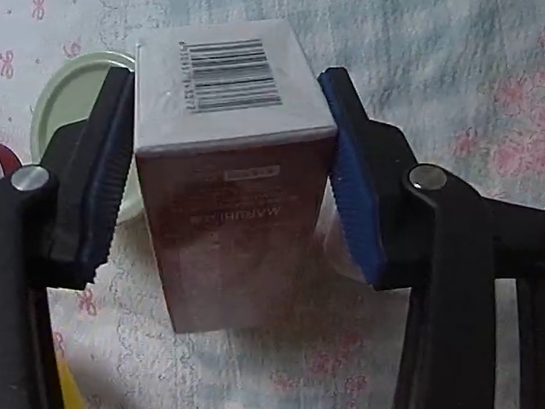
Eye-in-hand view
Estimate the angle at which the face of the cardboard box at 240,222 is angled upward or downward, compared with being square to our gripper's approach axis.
10° down
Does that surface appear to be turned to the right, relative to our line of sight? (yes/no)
yes
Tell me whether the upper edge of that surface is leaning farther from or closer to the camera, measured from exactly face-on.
closer
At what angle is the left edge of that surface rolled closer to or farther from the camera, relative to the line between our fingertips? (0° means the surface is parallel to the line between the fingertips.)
6° closer
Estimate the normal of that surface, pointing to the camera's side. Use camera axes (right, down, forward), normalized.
[0.19, 0.79, -0.58]
